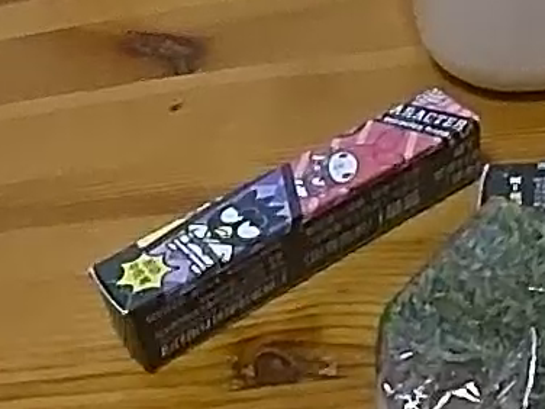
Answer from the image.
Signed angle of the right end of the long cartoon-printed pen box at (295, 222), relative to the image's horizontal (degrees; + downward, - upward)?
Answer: -28
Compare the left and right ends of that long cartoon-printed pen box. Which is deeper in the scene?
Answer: The right end.
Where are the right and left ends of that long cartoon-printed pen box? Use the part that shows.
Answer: (480, 125) and (113, 324)
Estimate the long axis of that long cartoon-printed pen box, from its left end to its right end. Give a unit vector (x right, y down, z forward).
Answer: (0.85, -0.44, 0.29)
